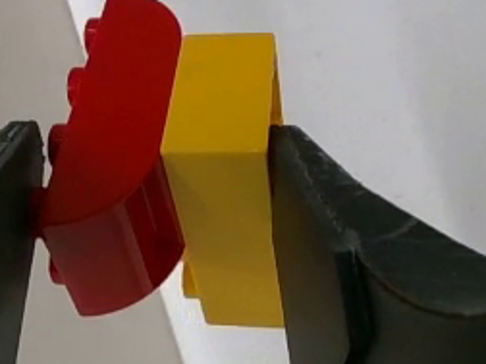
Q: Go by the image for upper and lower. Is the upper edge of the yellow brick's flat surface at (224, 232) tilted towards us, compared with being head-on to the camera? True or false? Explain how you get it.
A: Normal (right, down, forward): [-0.02, 0.77, -0.64]
Result: True
